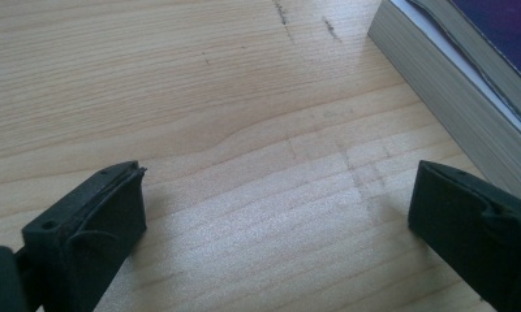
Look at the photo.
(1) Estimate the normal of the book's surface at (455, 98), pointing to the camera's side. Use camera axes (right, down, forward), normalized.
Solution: [-0.92, 0.30, -0.24]
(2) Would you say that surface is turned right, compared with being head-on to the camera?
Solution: No.
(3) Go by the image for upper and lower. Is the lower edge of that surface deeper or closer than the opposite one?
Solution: Deeper.
